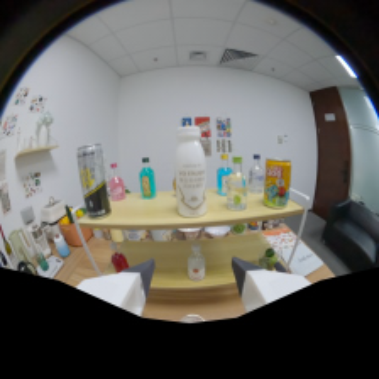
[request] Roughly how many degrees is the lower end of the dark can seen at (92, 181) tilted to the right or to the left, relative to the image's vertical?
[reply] Right by 9°.
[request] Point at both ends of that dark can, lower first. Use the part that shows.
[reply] (100, 217) and (89, 145)
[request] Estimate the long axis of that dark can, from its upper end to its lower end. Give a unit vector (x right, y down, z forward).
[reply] [0.04, 0.97, 0.26]
